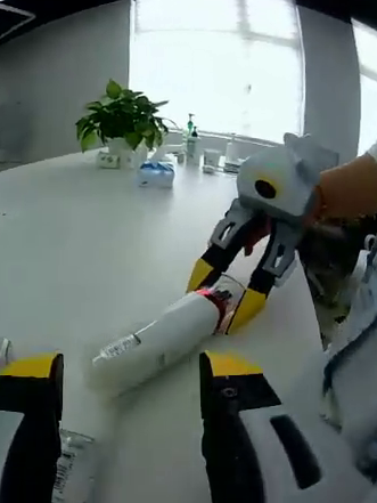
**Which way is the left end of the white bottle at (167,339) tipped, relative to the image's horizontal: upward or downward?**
downward

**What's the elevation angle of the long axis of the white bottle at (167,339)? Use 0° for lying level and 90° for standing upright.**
1 deg

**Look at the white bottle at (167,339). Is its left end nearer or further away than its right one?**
nearer

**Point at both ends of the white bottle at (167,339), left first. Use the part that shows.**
(89,387) and (239,282)

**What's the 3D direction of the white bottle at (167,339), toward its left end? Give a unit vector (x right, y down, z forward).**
(-0.64, 0.32, -0.69)

